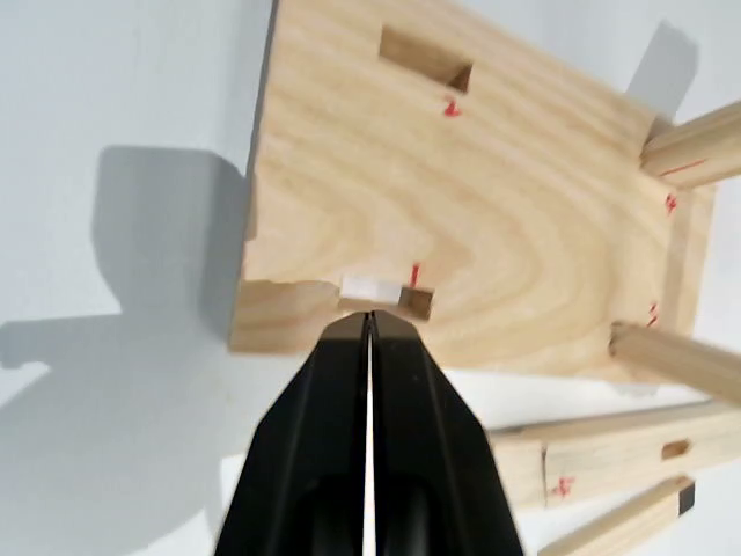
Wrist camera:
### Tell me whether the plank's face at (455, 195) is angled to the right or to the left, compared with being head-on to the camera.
right

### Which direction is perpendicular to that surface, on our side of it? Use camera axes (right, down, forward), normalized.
x=0.35, y=0.01, z=-0.94

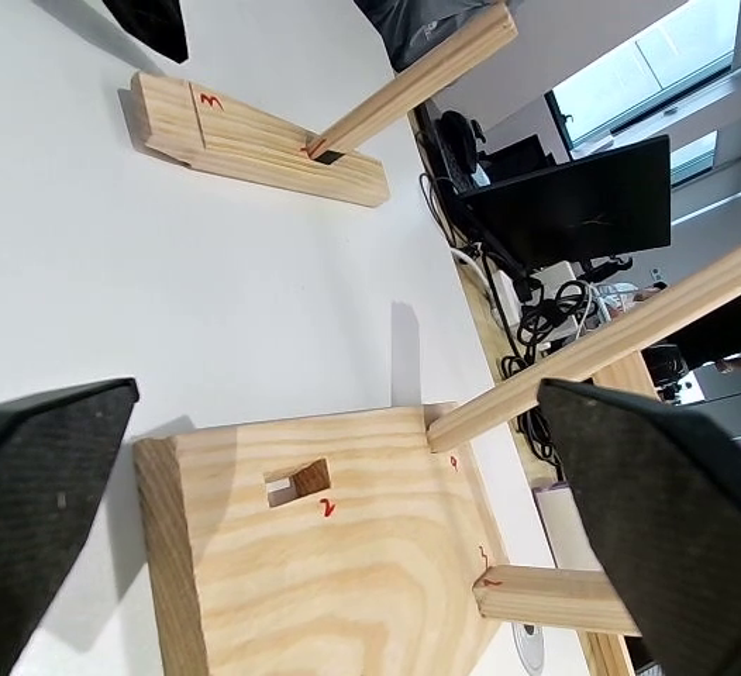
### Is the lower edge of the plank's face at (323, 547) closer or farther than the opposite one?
closer

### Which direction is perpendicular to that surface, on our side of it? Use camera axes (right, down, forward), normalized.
x=0.80, y=-0.38, z=-0.47

